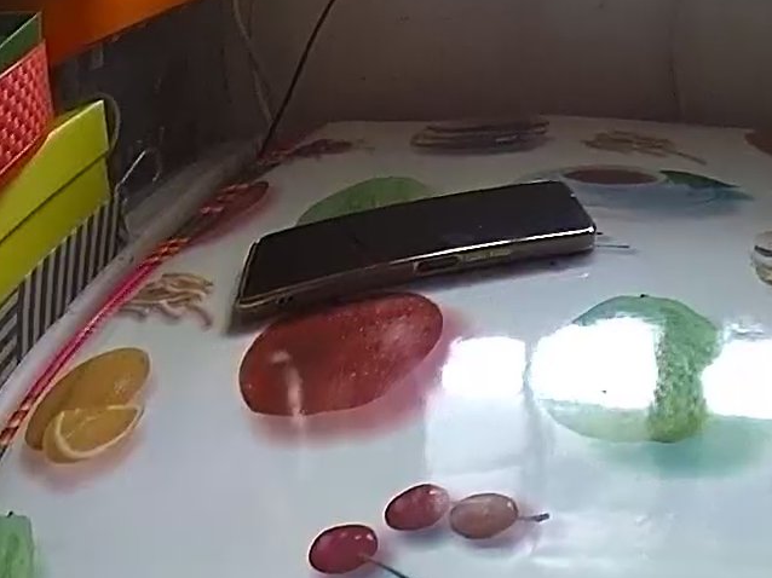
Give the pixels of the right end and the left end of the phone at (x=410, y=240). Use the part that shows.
(x=594, y=209) and (x=232, y=289)
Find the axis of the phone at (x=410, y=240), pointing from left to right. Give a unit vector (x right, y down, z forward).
(0.98, -0.19, 0.01)
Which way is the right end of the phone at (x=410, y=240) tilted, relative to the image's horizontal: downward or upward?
Upward
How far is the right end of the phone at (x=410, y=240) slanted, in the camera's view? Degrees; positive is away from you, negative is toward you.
3
